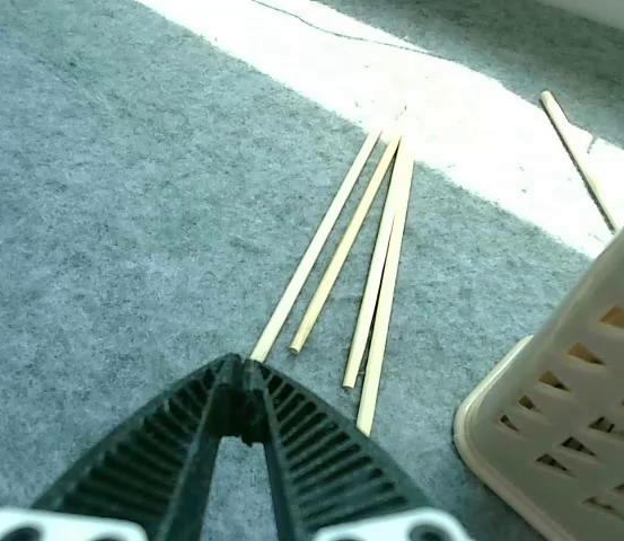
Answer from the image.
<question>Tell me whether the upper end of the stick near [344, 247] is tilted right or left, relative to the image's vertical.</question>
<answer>right</answer>
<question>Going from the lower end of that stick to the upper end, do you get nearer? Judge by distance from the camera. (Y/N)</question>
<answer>N</answer>
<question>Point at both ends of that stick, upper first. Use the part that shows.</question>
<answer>[397, 136] and [293, 352]</answer>
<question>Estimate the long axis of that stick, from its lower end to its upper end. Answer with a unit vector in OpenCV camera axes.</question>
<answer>x=0.37, y=-0.72, z=0.59</answer>
